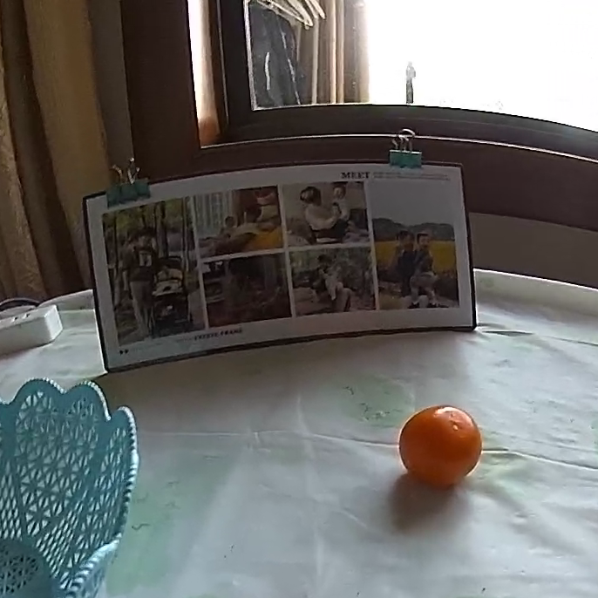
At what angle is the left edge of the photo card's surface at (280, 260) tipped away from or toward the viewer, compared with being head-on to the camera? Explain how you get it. Normal (right, down, forward): [0.12, -0.03, -0.99]
Result: Toward the viewer by 5 degrees
